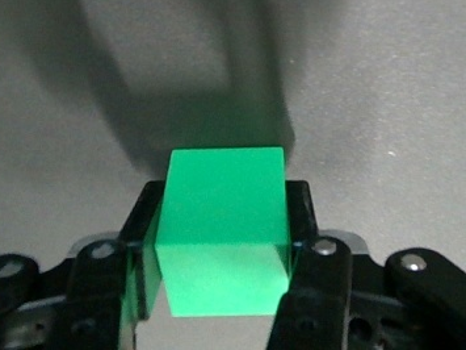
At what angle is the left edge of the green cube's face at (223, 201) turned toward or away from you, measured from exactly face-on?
Away by 4 deg.
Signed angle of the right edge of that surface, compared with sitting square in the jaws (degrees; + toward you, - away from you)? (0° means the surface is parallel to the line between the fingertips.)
-1
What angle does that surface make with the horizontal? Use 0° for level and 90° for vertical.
89 deg.
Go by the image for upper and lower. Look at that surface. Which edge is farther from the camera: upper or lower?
Upper.
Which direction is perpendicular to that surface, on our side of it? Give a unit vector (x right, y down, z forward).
[-0.04, -0.66, -0.75]
